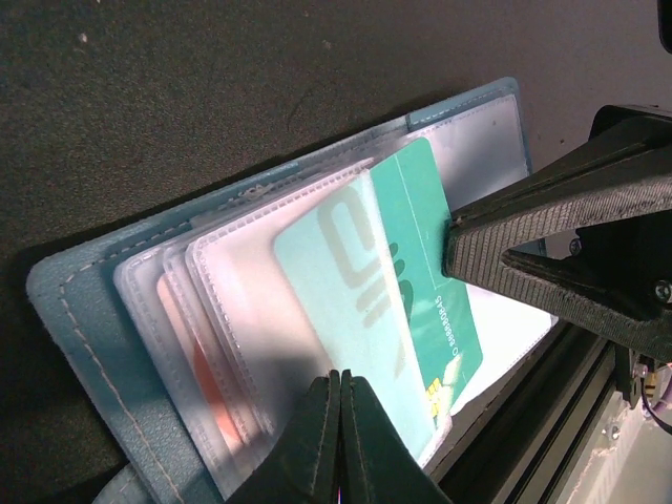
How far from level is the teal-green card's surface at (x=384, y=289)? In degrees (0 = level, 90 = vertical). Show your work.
Normal (right, down, forward): (0.67, 0.06, -0.74)
Up: (0.66, 0.04, -0.75)
Result: 2 degrees.
